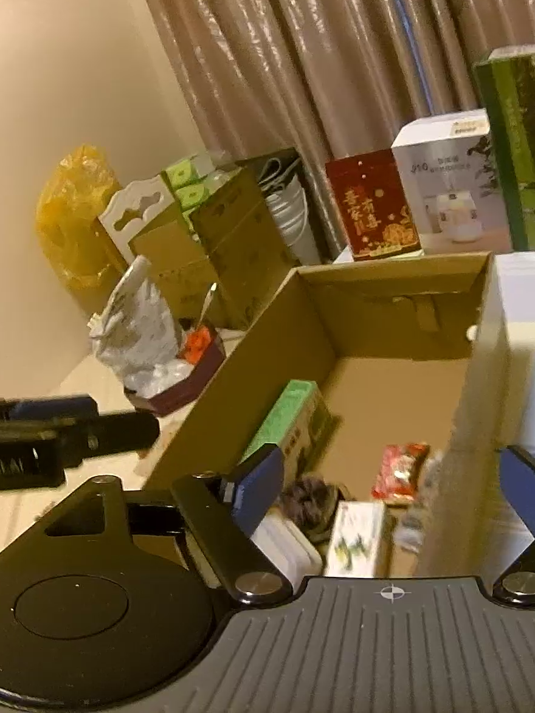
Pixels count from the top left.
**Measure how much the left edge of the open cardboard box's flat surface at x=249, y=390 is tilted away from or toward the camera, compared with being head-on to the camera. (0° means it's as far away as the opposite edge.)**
48° toward the camera

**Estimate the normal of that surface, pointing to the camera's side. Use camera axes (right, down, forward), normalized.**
[0.76, -0.01, -0.65]

